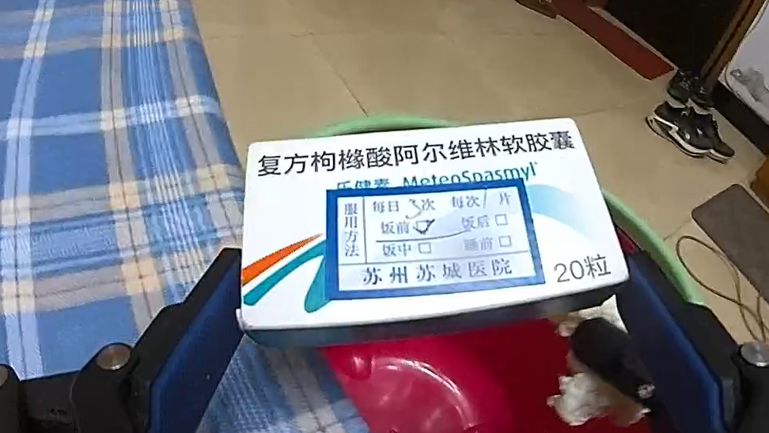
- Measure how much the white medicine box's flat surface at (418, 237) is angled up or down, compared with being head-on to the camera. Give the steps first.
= Normal (right, down, forward): x=-0.06, y=-0.42, z=-0.91
Result: Up by 22°
